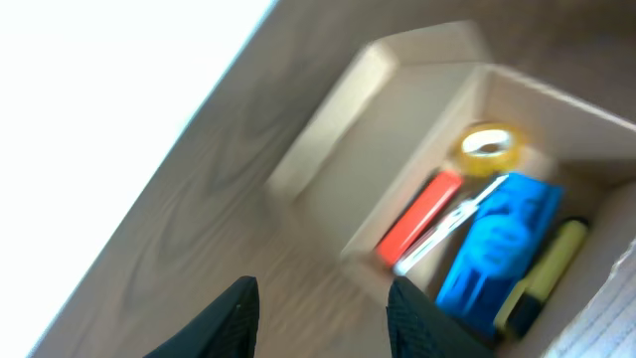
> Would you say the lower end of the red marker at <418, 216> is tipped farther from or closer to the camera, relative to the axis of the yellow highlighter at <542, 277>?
Farther
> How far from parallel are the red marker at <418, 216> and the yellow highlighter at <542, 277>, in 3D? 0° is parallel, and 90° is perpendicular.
21 degrees
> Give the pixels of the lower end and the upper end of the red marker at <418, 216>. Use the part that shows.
<381, 258> and <456, 173>
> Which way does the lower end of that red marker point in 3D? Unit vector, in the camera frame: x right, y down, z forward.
x=-0.62, y=0.77, z=0.17
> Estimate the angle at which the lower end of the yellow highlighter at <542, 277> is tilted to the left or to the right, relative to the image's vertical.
35 degrees left
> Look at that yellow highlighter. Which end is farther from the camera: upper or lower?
Upper
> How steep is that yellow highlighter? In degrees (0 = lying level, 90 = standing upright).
13 degrees
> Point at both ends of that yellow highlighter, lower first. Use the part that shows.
<503, 333> and <583, 219>
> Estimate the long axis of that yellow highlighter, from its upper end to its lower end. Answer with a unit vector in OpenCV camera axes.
x=-0.67, y=0.72, z=-0.18
